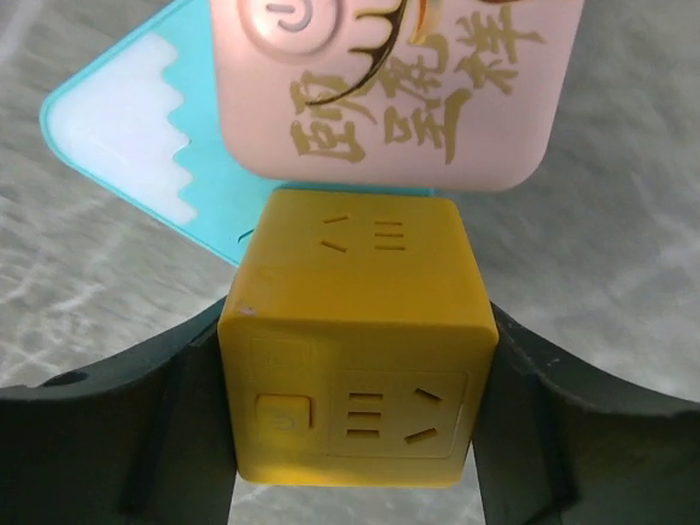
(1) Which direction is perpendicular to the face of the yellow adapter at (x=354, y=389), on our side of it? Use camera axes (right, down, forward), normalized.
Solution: (-0.04, 0.48, -0.88)
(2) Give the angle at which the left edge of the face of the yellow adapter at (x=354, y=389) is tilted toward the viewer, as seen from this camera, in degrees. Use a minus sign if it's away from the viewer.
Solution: -2
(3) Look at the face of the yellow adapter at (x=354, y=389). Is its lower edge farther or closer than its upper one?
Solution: Farther.
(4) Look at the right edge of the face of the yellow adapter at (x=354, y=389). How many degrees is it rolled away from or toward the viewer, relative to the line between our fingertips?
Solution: Away from the viewer by 2 degrees.
